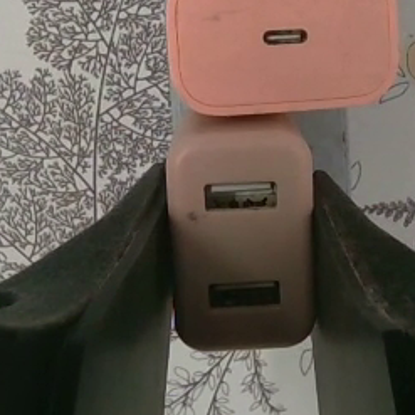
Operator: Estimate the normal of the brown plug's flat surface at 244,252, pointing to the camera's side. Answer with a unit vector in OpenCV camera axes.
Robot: x=-0.02, y=0.33, z=-0.95
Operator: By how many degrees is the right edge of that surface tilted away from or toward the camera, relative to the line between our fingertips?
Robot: Away by 3 degrees
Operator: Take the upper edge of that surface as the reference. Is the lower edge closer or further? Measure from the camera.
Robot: Further
